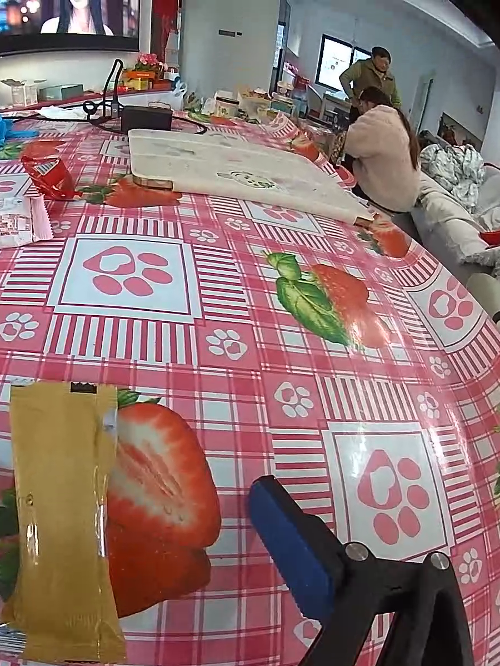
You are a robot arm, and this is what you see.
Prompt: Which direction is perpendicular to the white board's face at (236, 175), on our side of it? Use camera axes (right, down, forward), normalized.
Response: x=0.31, y=-0.67, z=-0.68

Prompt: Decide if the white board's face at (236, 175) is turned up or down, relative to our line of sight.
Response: up

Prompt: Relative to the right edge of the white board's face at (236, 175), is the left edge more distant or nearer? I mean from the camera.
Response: nearer

